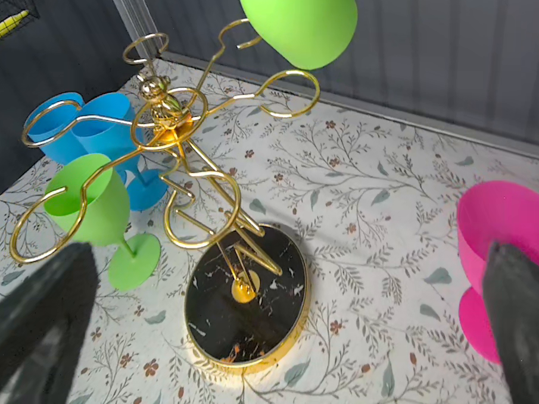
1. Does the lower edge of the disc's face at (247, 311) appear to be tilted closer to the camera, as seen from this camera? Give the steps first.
Normal (right, down, forward): (-0.23, -0.57, -0.79)
Result: Yes
